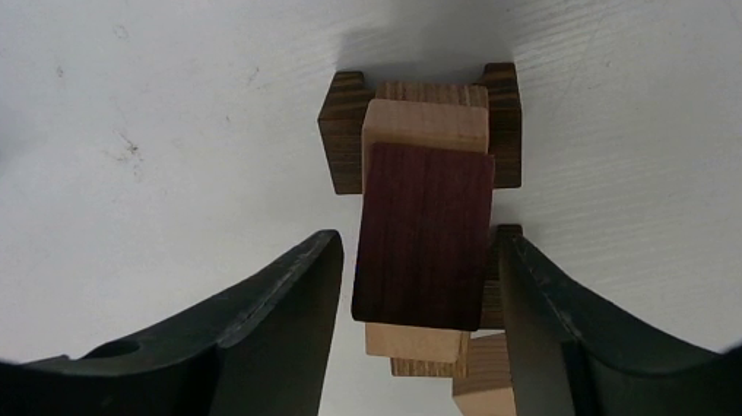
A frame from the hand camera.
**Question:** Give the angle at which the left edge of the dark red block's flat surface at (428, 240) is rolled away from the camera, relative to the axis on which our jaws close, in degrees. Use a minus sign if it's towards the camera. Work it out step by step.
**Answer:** Normal (right, down, forward): [-0.09, -0.04, -1.00]
Line between the fingertips: [0.99, 0.01, -0.13]
Result: -2

